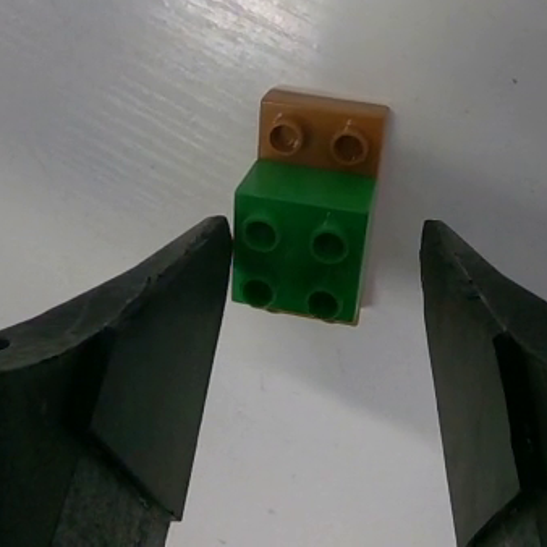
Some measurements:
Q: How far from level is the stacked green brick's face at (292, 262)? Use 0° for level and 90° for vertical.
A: 2°
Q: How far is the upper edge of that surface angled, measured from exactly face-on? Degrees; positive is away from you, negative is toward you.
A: -31
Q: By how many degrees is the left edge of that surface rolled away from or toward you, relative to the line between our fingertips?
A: away from me by 7°
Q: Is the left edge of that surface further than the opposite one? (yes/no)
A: yes
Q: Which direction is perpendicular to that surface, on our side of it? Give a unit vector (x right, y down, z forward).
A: (-0.23, 0.52, -0.82)
